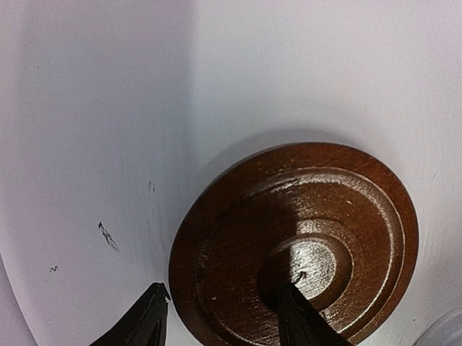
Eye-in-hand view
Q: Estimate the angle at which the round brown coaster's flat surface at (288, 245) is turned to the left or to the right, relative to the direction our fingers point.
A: 1° left
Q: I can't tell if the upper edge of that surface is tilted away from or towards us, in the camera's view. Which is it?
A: towards
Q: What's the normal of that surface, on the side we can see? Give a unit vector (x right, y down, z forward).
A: [0.01, 0.14, -0.99]
